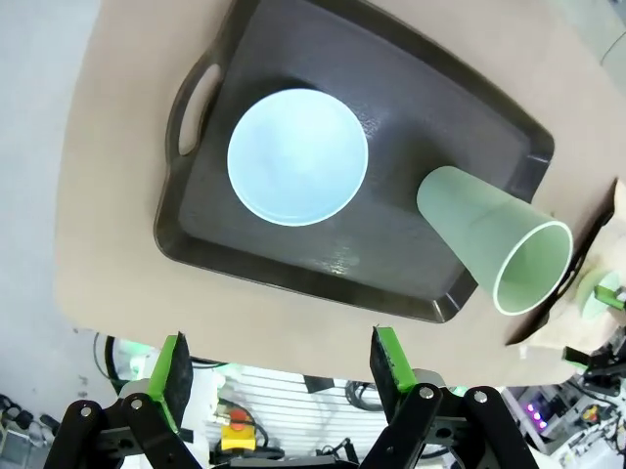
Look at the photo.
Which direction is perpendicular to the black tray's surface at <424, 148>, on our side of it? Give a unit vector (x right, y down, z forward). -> (0.18, 0.46, -0.87)
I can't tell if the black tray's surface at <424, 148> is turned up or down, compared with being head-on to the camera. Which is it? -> down
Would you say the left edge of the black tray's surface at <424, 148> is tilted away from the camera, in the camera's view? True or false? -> false
